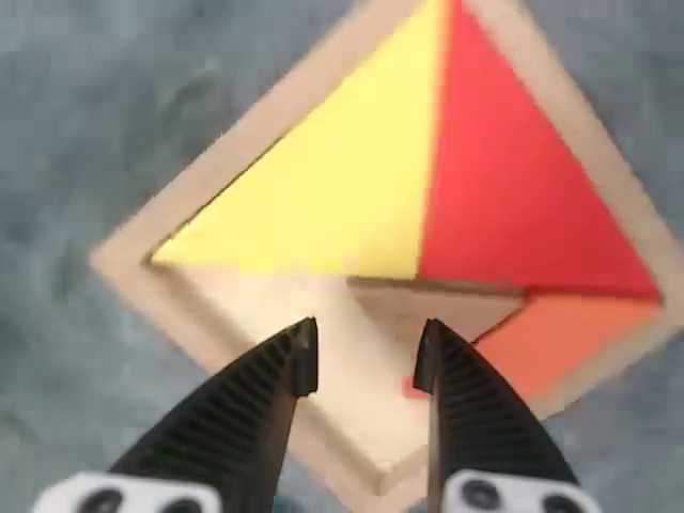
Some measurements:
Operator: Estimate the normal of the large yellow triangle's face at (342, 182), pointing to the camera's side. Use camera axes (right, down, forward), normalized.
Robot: [0.03, 0.28, -0.96]
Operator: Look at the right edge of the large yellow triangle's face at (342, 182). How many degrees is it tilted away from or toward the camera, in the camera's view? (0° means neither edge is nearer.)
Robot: 2 deg away.
